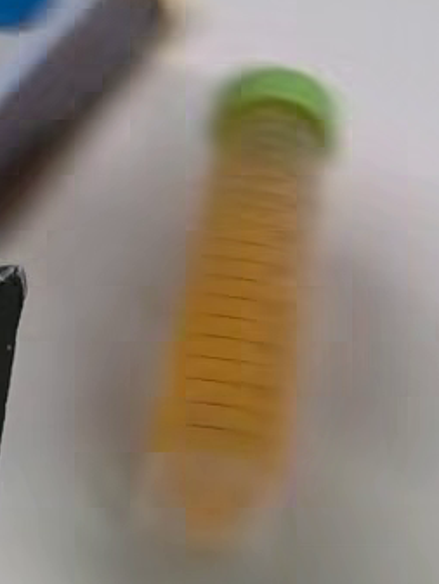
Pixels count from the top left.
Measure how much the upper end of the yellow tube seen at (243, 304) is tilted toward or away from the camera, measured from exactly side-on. 35° away from the camera
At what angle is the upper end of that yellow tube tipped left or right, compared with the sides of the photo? 7° right
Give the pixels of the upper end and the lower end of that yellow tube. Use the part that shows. (271, 67) and (213, 548)
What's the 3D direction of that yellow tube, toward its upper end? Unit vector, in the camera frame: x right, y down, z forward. [0.12, -0.84, 0.53]
